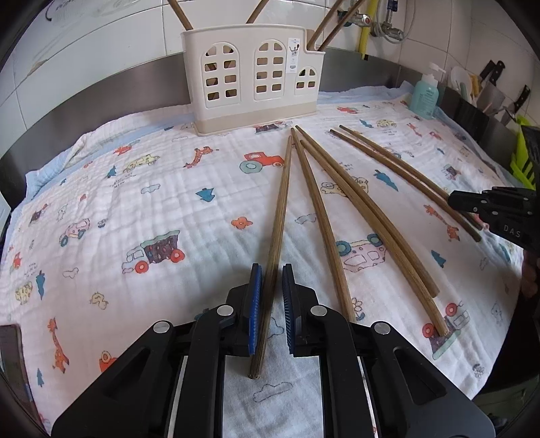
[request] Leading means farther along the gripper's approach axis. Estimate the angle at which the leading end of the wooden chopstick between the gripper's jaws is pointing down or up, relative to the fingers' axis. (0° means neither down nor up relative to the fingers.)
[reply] 36 degrees up
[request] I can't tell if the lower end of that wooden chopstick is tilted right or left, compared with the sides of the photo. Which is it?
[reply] Left
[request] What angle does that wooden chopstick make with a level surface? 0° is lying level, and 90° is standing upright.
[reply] 1 degree
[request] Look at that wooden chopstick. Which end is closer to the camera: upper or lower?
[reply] The lower end
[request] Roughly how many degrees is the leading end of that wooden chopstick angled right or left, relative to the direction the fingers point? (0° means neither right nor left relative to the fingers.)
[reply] 9 degrees right
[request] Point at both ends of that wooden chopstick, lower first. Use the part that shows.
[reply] (x=255, y=379) and (x=290, y=136)
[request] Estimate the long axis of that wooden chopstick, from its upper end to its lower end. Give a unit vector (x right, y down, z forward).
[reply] (-0.14, 0.77, -0.62)
